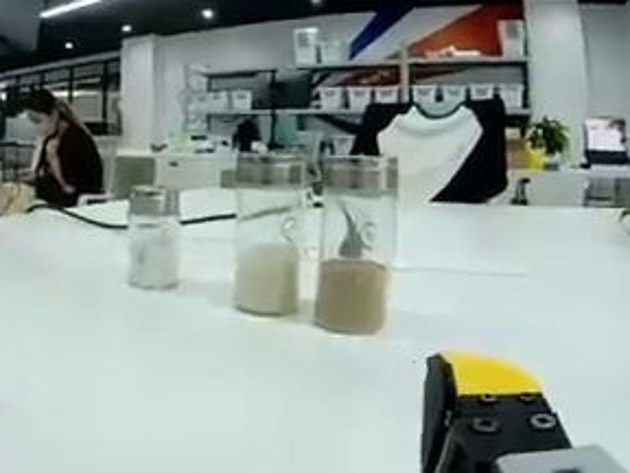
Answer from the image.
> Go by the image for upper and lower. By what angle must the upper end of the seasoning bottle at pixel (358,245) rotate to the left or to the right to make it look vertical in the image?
turn it 4 deg left
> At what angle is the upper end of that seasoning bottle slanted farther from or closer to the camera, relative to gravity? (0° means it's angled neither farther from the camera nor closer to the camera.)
1 deg farther
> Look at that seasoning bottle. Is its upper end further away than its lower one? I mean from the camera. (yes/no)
no
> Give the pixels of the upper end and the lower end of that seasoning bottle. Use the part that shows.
(362,156) and (349,332)
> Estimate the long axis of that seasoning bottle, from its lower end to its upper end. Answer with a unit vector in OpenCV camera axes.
(0.04, -0.98, -0.18)
